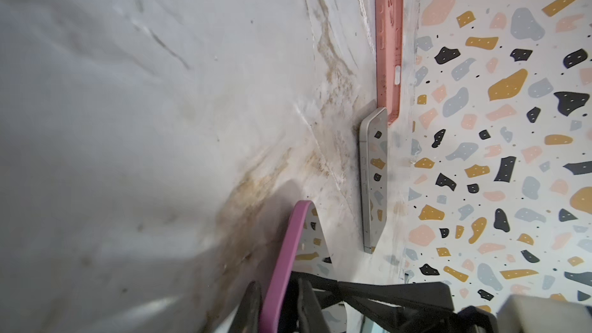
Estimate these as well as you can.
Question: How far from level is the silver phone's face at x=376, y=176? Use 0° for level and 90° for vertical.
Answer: 3°.

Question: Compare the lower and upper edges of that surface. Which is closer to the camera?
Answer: Upper.

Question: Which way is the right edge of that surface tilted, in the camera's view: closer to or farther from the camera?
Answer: Farther.

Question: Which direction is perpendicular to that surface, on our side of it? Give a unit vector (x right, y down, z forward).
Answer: x=0.79, y=0.09, z=-0.60

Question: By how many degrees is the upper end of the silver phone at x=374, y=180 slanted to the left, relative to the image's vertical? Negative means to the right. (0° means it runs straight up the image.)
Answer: 0

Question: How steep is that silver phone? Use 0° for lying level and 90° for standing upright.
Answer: 1°.

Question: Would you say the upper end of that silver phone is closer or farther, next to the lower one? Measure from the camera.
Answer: Closer.

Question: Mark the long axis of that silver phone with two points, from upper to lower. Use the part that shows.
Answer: x=374, y=107 and x=373, y=254

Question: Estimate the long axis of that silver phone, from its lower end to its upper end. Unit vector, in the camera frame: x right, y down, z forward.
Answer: x=-0.10, y=-0.95, z=-0.29

